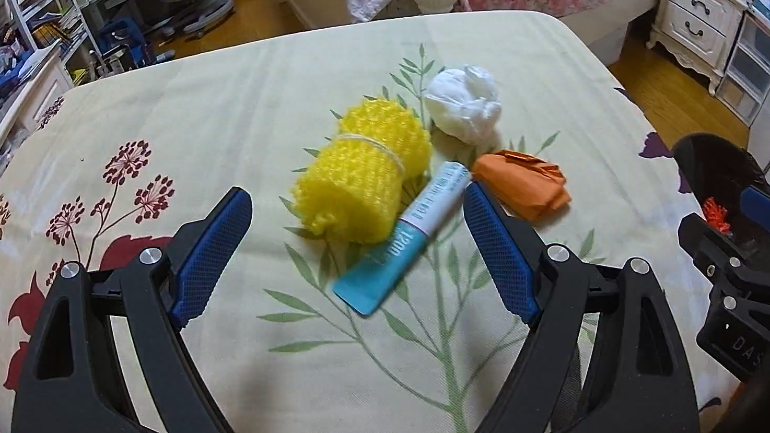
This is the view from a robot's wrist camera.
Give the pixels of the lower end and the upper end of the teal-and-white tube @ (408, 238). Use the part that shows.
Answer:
(348, 306) and (462, 164)
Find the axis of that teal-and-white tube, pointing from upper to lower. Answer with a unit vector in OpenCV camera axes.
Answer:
(-0.62, 0.74, -0.26)
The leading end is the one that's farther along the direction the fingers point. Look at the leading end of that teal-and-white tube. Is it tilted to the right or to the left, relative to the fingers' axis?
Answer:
right
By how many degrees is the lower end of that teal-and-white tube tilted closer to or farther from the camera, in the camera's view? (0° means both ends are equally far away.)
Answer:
16° closer
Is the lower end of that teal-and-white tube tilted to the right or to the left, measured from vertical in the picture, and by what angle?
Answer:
39° left
